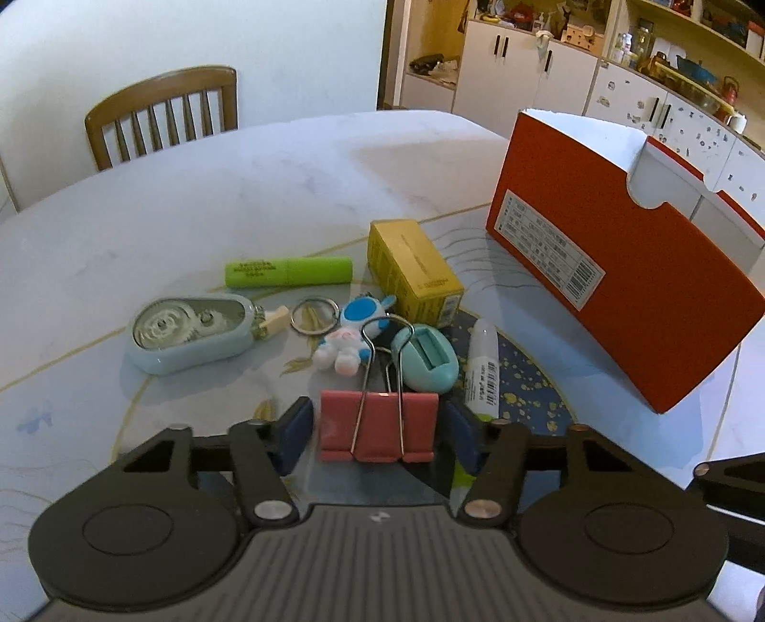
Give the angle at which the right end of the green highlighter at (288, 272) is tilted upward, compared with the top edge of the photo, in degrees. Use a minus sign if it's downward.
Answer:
3
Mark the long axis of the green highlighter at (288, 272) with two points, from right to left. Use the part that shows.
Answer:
(352, 269) and (224, 275)
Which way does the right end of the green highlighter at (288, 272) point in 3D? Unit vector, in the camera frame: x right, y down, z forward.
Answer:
(0.97, -0.05, 0.25)
